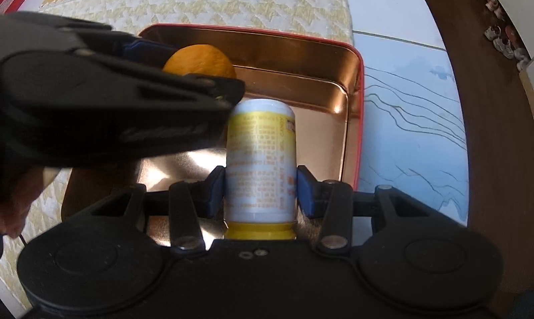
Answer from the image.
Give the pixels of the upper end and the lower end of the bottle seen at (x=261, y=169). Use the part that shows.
(x=262, y=98) and (x=259, y=239)
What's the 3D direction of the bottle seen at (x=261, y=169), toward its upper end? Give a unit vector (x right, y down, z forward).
(0.01, -0.99, 0.10)
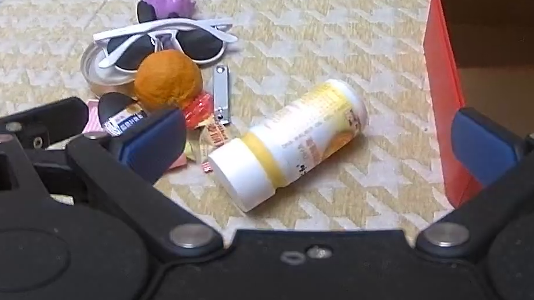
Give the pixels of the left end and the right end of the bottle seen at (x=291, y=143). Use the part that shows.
(x=224, y=190) and (x=357, y=94)
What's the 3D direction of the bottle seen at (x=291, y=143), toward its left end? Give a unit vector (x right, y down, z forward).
(-0.79, 0.56, -0.24)
